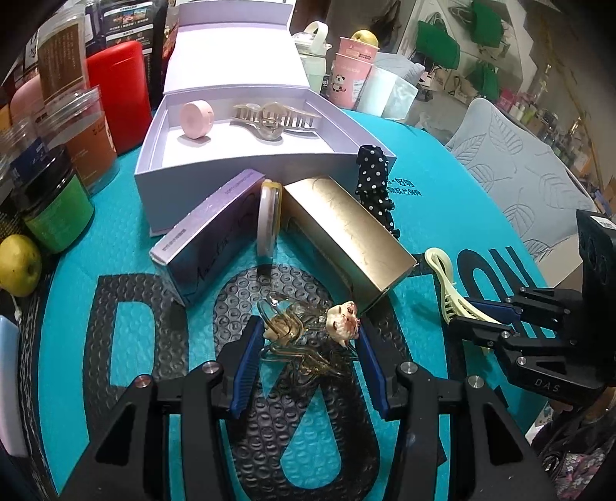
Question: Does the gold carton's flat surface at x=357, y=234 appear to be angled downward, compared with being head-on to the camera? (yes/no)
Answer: no

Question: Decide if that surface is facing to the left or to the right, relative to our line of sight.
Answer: to the right

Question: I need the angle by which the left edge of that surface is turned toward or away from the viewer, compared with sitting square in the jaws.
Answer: 12 degrees toward the viewer

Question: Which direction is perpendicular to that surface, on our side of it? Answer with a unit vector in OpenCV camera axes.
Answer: [0.23, -0.60, -0.77]

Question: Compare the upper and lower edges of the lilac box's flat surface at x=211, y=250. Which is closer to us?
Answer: the upper edge

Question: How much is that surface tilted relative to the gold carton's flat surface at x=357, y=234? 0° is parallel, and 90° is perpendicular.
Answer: 87 degrees

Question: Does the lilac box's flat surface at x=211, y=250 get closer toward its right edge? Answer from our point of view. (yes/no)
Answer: no

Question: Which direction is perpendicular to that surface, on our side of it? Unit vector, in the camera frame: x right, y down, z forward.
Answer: [0.88, 0.45, -0.16]

